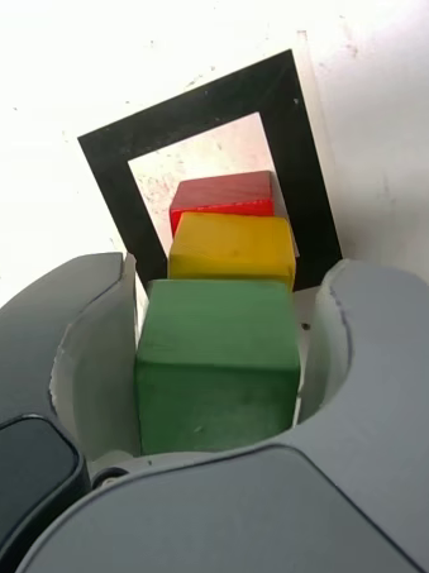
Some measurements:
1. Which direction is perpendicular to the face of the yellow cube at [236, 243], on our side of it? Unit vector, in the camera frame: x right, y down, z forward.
(0.02, -0.84, -0.54)
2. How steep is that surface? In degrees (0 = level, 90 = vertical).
86 degrees
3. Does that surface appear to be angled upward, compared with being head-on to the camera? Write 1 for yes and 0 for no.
1
